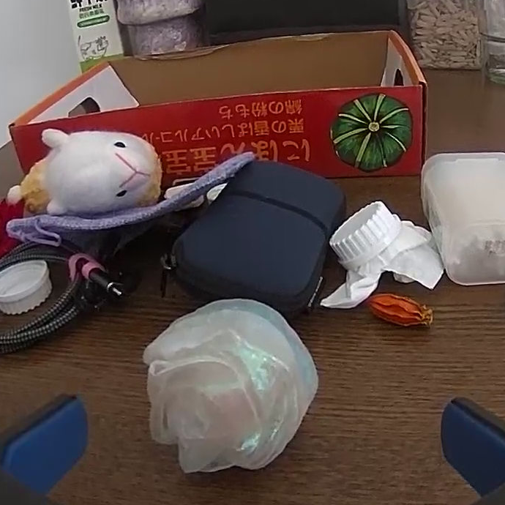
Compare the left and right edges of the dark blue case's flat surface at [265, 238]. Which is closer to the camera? left
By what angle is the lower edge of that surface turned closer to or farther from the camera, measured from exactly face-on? 54 degrees closer
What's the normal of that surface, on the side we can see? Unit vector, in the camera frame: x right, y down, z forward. [0.18, -0.77, -0.61]
